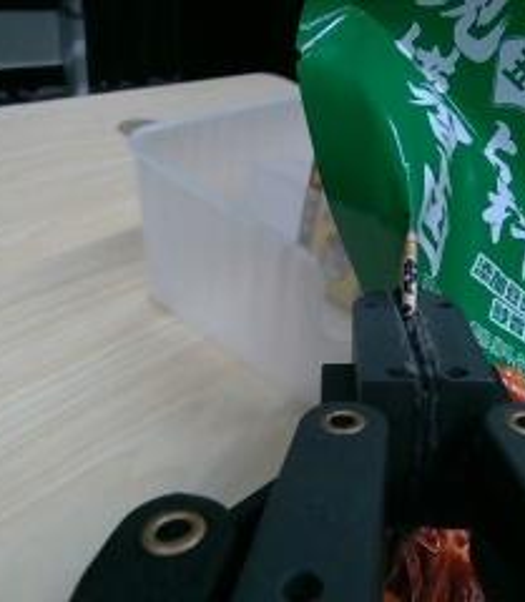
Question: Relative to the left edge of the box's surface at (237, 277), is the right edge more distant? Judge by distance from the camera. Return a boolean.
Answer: false

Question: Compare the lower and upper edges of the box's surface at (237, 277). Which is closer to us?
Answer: upper

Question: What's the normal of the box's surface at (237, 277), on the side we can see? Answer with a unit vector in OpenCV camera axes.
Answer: (-0.66, 0.46, -0.59)

